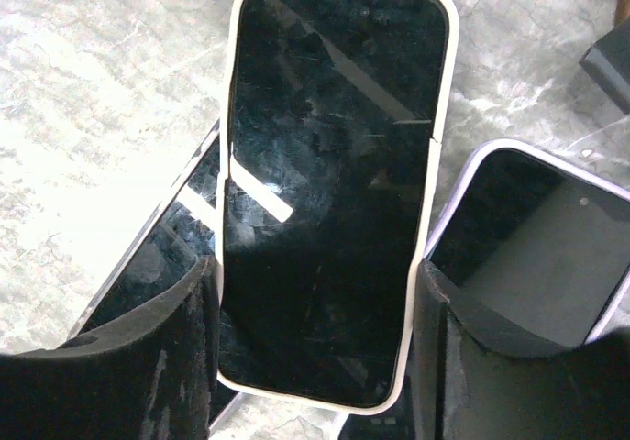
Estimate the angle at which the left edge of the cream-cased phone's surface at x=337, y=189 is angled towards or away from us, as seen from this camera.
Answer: 6 degrees away
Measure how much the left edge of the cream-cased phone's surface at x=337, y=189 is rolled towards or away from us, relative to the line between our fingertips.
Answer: 5 degrees away
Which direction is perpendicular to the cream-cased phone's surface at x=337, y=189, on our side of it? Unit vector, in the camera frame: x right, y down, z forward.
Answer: [-0.17, 0.18, -0.97]
